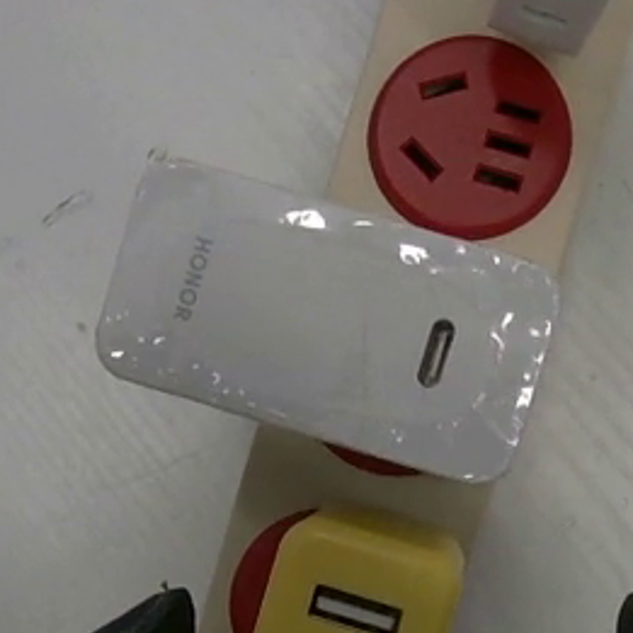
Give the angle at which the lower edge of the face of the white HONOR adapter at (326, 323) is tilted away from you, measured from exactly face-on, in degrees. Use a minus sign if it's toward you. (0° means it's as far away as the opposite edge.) -8
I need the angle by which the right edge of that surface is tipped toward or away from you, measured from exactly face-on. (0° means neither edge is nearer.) 6 degrees toward me
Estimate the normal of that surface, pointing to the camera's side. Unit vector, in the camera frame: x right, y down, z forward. x=-0.12, y=-0.15, z=-0.98
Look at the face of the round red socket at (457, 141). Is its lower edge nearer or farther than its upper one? Nearer
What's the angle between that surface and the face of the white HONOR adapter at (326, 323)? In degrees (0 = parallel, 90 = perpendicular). 3 degrees
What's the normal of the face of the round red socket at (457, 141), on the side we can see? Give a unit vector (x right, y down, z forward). x=-0.16, y=-0.15, z=-0.98
